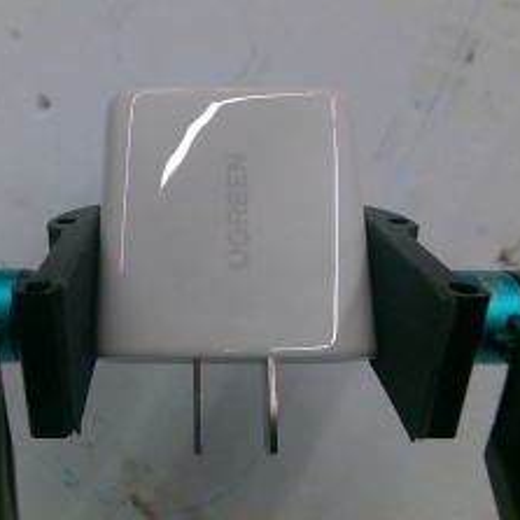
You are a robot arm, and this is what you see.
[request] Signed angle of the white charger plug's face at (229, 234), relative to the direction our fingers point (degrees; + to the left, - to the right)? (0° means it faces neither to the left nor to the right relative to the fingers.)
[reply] 3
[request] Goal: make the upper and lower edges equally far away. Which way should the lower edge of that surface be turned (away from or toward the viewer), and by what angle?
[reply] turn it 13° away from the viewer
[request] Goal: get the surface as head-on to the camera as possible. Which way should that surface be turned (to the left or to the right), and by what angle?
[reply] turn it 3° to the left
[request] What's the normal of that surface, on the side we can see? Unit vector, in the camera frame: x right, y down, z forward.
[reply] x=0.10, y=-0.17, z=-0.98
